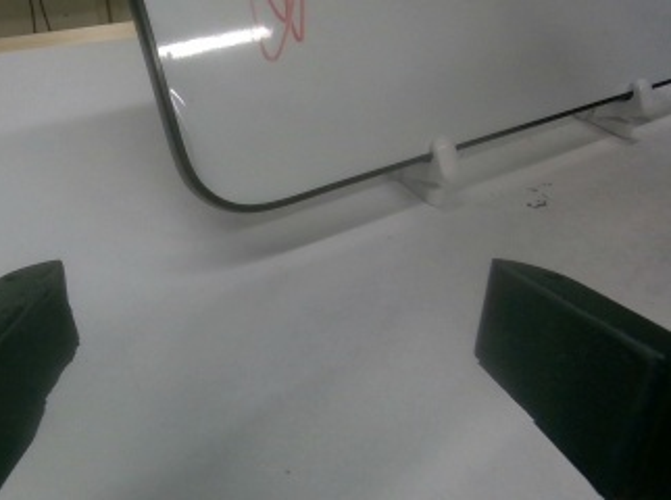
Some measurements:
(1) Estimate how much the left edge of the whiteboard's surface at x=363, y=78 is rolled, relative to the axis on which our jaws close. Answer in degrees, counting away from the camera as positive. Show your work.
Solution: Normal (right, down, forward): (0.57, 0.04, -0.82)
Line between the fingertips: (0.97, 0.00, 0.23)
Result: -21
